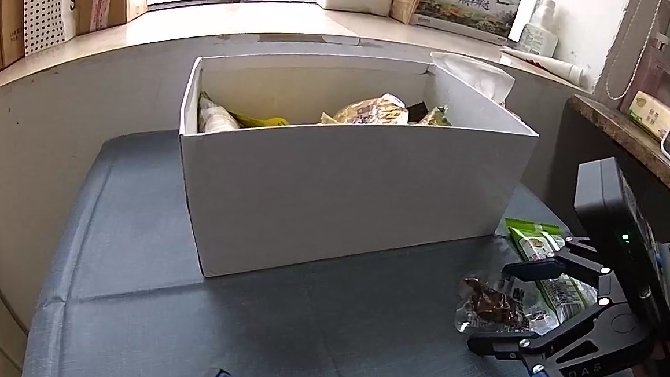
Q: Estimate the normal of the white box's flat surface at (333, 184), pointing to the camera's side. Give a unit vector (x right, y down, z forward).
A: x=0.29, y=0.56, z=-0.78
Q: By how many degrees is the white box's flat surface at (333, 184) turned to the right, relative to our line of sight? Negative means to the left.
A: 20
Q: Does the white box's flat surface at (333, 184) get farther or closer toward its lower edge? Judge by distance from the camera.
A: farther
